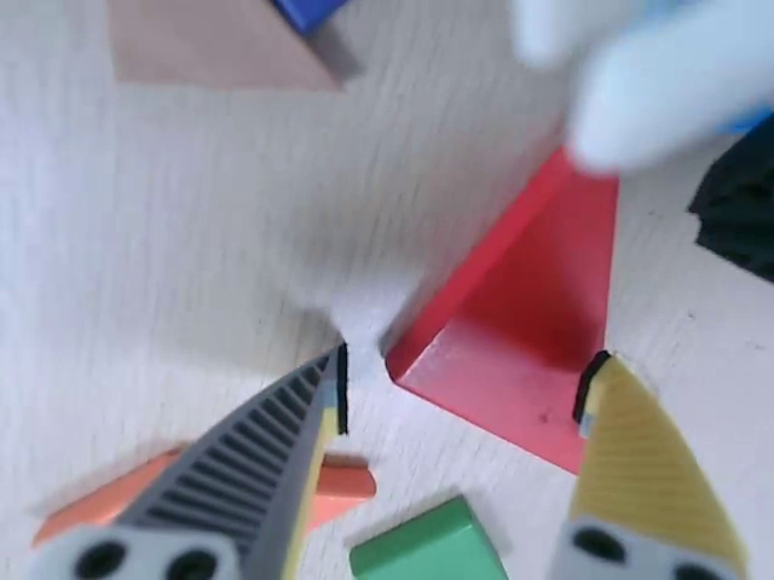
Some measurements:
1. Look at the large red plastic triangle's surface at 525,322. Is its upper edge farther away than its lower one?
No.
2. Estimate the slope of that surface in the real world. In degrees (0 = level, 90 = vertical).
2 degrees.
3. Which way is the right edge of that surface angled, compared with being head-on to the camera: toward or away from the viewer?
Away.
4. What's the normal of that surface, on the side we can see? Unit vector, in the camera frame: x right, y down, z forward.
x=0.25, y=0.44, z=-0.86
